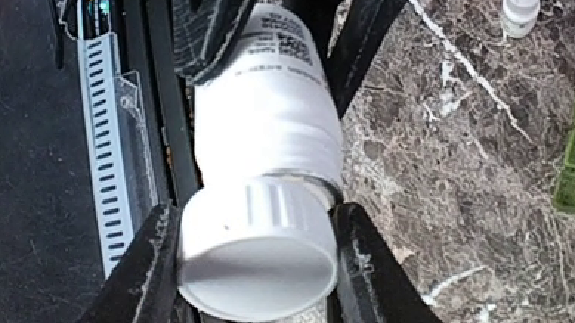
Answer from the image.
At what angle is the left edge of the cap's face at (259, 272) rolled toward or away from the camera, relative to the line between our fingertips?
toward by 3°
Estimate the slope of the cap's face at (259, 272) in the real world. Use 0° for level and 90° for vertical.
56°
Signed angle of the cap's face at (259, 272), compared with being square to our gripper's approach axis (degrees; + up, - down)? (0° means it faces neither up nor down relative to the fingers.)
3
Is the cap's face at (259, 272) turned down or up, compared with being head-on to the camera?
down
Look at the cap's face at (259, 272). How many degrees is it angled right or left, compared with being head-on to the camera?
right by 5°
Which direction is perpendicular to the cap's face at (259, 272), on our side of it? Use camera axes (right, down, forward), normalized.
[0.10, 0.69, -0.72]
